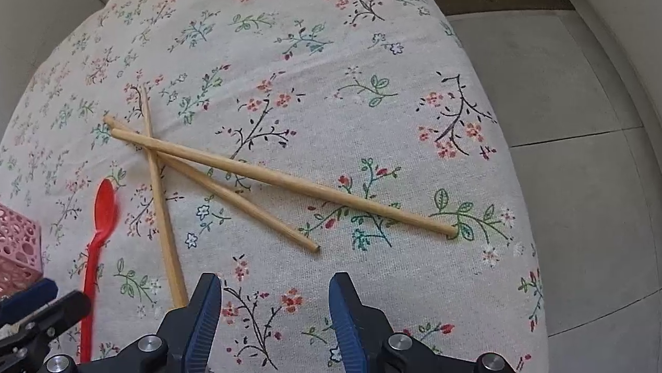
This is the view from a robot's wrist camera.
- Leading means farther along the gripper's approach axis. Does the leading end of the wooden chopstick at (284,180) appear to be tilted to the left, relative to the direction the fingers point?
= Yes
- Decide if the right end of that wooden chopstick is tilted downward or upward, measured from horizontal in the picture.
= Down
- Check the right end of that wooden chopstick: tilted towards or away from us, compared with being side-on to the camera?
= Towards
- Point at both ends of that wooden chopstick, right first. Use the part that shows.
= (457,233) and (109,132)
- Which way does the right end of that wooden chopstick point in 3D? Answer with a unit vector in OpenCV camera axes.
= x=0.94, y=0.27, z=-0.23
